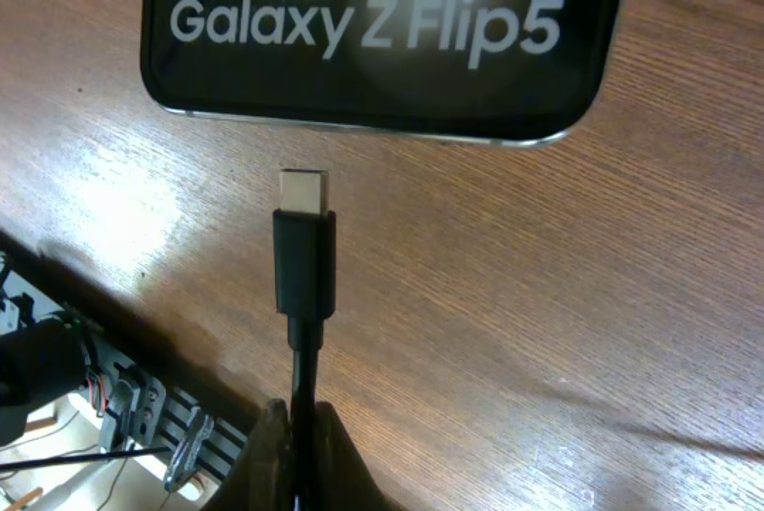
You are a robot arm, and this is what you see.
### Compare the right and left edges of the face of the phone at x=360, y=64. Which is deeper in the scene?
Left

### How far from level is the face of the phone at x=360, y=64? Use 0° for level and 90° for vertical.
7 deg

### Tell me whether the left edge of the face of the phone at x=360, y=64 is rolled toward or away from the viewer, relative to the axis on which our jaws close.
Away

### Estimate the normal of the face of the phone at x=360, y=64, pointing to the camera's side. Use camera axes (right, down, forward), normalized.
(-0.16, 0.20, -0.97)

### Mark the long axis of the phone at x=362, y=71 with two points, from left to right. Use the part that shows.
x=141, y=59 and x=600, y=87

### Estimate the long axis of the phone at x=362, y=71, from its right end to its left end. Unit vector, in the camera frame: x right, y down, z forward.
(-0.98, -0.17, 0.13)

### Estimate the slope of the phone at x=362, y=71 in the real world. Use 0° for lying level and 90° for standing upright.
7 deg

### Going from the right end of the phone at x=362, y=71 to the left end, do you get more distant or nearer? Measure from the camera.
More distant

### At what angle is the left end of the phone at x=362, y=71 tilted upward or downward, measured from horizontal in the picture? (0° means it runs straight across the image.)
3 deg up

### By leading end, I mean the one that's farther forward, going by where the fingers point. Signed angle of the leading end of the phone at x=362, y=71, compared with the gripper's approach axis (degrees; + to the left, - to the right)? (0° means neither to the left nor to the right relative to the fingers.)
71

